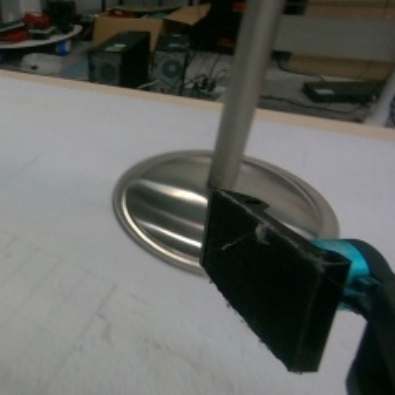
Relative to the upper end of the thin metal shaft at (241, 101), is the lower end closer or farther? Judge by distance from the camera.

farther

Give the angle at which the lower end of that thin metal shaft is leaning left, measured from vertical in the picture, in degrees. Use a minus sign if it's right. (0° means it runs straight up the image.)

14

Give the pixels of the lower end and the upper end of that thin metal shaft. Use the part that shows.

(220, 188) and (266, 1)

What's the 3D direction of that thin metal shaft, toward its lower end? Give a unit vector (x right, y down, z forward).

[-0.16, 0.83, 0.54]

